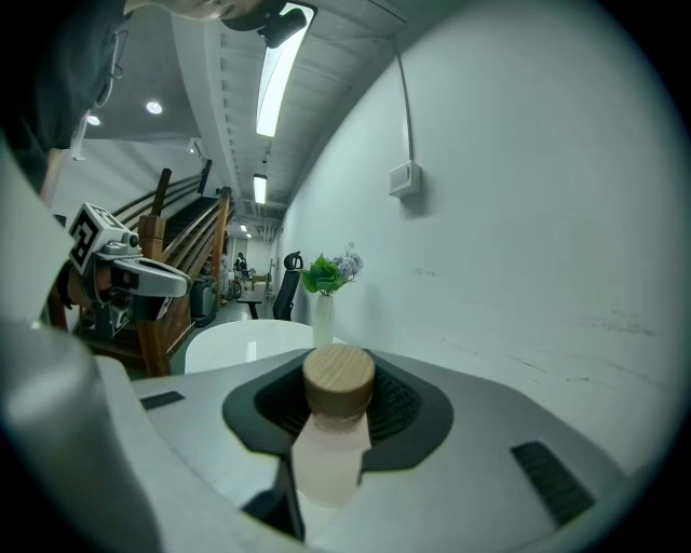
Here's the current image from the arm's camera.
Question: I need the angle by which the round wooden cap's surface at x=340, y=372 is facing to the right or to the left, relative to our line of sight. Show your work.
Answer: Normal (right, down, forward): (0.05, -0.92, -0.40)
Result: right by 2°

